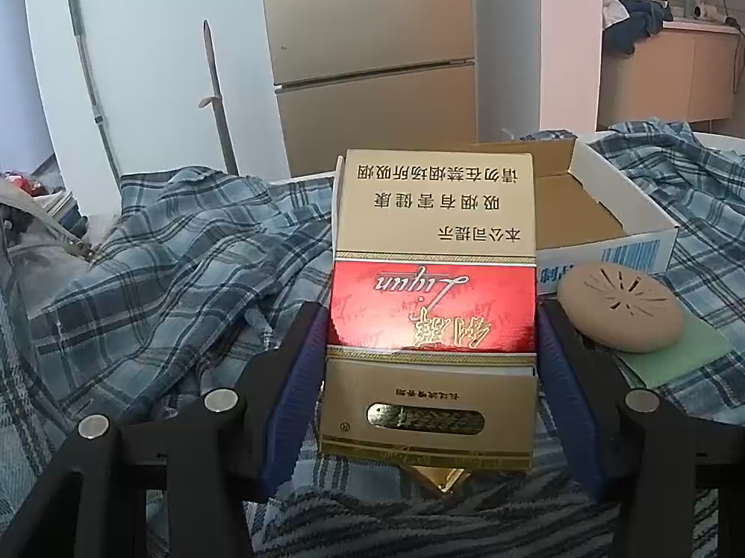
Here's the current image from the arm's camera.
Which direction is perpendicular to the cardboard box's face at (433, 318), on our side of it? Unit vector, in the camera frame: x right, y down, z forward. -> (-0.15, -0.24, -0.96)
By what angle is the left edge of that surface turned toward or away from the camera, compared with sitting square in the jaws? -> 3° away
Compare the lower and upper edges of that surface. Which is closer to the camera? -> lower
